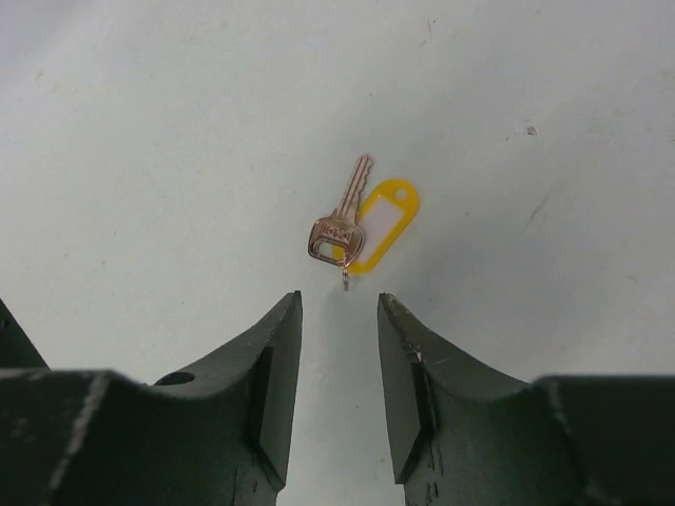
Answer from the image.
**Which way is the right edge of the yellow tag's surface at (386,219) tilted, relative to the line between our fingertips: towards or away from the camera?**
towards

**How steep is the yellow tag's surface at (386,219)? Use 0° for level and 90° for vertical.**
1 degree

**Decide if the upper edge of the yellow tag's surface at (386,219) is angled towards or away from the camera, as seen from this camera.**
away

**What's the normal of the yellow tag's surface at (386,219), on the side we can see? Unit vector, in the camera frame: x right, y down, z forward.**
x=-0.19, y=-0.13, z=-0.97

